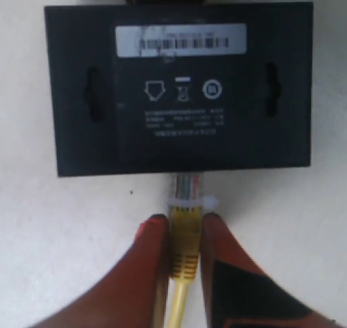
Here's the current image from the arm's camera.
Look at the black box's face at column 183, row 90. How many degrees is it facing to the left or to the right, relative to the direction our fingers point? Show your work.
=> Normal (right, down, forward): (0.02, 0.18, -0.98)
Fingers: (0.02, -0.39, 0.92)
Result: 3 degrees right
